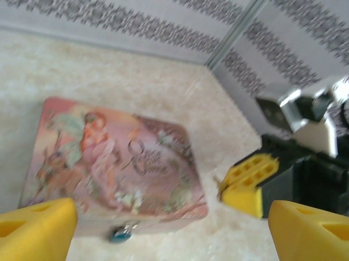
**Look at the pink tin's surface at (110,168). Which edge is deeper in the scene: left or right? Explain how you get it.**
Normal (right, down, forward): x=0.50, y=-0.60, z=-0.63
Result: The right edge.

